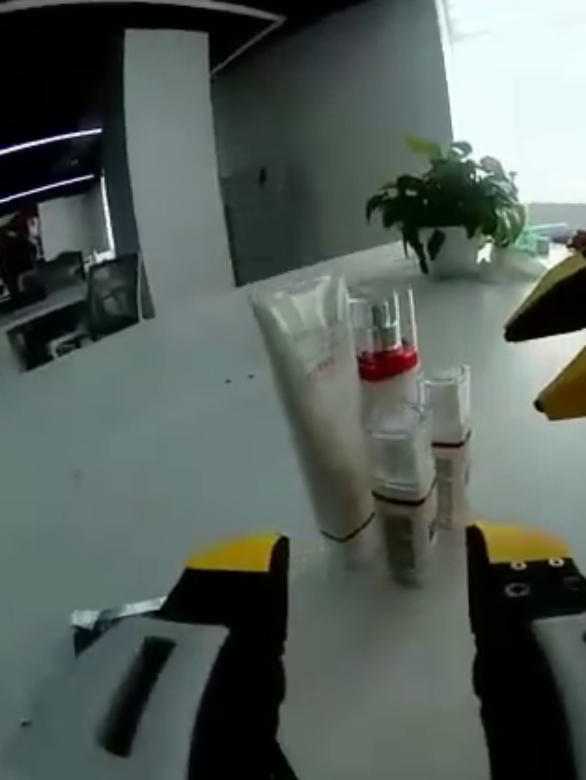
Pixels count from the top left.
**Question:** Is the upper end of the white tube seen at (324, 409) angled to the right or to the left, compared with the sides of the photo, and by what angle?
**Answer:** 11° left

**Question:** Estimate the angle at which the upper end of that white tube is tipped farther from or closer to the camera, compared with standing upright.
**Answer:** 5° farther

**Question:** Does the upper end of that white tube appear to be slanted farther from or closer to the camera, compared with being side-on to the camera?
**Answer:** Closer

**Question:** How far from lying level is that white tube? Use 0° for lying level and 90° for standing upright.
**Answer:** 85°

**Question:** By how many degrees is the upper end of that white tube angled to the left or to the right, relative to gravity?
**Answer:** 0°

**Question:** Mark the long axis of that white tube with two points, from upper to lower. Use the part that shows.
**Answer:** (302, 279) and (350, 538)

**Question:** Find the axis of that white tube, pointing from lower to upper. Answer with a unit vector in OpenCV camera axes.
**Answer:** (-0.19, -0.91, -0.36)

